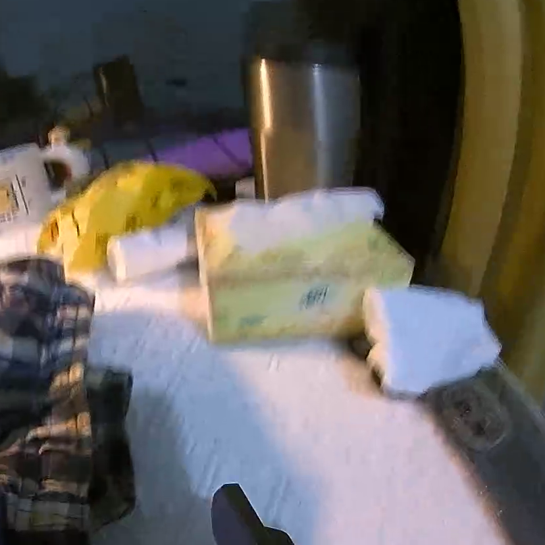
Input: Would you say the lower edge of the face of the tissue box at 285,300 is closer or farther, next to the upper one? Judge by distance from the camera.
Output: Farther.
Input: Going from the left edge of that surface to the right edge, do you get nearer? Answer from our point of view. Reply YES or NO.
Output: NO
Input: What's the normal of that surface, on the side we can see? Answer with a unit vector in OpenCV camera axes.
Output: (0.18, 0.43, -0.88)
